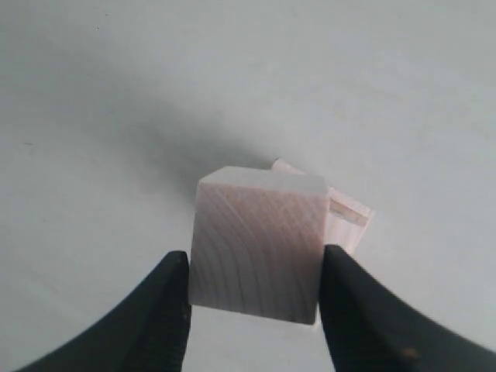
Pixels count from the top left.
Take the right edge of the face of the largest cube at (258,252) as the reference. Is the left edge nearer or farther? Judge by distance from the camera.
Farther
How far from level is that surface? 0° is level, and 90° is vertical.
7 degrees
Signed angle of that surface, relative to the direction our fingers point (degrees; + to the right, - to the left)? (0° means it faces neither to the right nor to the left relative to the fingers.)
-11
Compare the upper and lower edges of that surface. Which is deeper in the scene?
The lower edge
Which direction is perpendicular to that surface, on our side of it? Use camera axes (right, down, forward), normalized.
x=-0.17, y=0.09, z=-0.98
